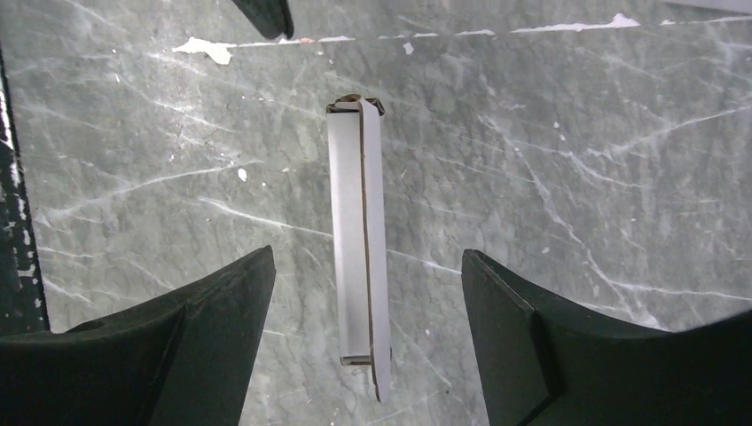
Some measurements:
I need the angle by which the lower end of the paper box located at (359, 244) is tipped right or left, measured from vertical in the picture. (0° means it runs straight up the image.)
3° right

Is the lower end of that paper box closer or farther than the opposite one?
farther

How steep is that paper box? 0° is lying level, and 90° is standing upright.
4°

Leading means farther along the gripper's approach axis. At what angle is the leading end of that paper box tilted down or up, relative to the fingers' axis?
49° up

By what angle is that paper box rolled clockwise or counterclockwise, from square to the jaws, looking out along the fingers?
3° counterclockwise

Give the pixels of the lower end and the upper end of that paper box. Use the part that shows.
(368, 402) and (352, 95)

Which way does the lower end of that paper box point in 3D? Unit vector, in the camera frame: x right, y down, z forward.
x=0.04, y=0.99, z=0.15

